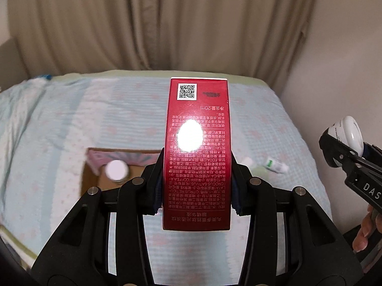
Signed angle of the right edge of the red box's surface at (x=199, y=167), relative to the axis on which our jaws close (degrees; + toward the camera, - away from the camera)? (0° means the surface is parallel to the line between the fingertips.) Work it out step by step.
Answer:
Normal (right, down, forward): x=-0.03, y=-0.13, z=-0.99
Line between the fingertips: x=1.00, y=0.01, z=-0.03
Result: 0
